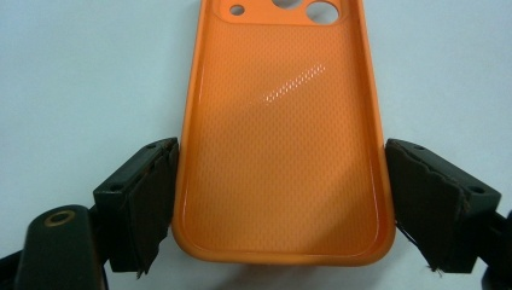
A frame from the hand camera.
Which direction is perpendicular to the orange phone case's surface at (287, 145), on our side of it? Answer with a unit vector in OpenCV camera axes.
x=-0.03, y=-0.34, z=-0.94
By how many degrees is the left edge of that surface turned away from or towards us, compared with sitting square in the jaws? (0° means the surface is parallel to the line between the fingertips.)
2° away
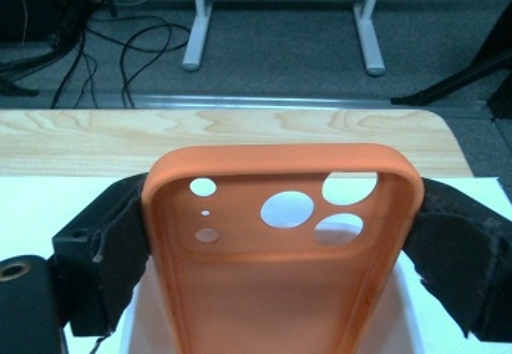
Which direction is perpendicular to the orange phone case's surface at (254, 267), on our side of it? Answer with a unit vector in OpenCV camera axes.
x=0.06, y=0.51, z=-0.86
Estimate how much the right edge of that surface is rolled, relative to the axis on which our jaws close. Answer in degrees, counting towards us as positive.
-1
